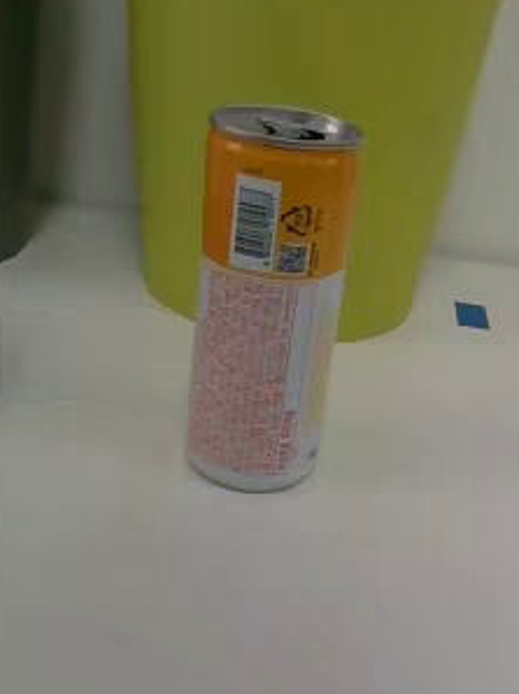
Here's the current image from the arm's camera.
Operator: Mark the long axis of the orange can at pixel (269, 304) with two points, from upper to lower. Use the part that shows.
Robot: (291, 108) and (248, 490)
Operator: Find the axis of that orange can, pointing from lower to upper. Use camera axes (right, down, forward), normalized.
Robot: [0.10, -0.89, -0.44]
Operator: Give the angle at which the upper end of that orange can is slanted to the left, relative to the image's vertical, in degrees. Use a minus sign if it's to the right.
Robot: -6
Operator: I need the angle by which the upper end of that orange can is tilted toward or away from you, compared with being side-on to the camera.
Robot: Toward by 25°.
